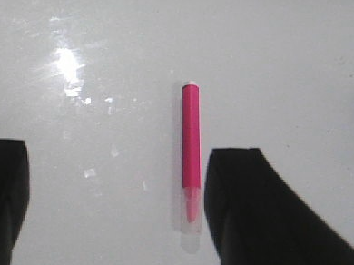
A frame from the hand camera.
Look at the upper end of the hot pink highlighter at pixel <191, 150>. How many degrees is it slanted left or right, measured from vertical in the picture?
1° left
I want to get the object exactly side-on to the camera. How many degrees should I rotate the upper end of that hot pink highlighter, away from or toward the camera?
turn it 16° toward the camera
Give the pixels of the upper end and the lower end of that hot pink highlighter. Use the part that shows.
<190, 83> and <192, 222>
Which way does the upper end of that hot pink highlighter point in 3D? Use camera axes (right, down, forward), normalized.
[0.01, -0.95, 0.31]
